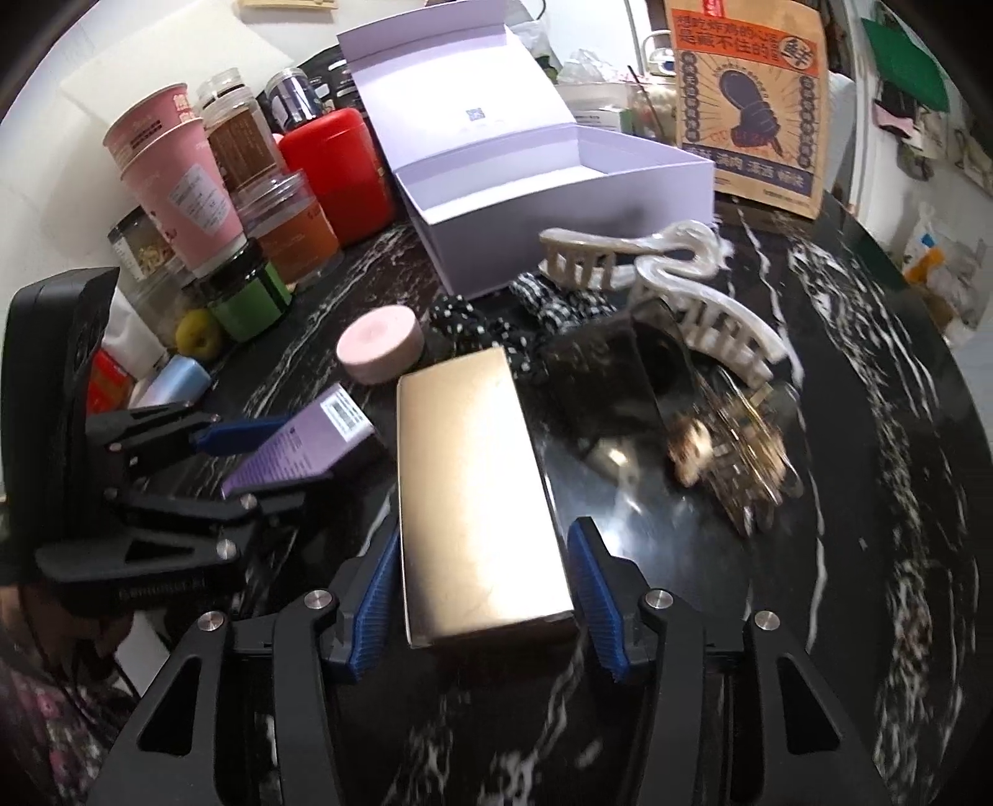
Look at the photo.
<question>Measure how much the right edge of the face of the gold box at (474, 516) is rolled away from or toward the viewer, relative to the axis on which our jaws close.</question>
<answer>16° toward the viewer</answer>
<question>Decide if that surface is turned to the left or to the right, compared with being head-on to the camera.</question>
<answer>To the left</answer>
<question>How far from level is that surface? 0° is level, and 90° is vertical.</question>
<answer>3°</answer>
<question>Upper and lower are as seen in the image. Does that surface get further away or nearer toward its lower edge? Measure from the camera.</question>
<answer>Nearer</answer>
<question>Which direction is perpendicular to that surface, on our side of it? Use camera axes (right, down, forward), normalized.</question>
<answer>x=-0.26, y=-0.60, z=-0.76</answer>
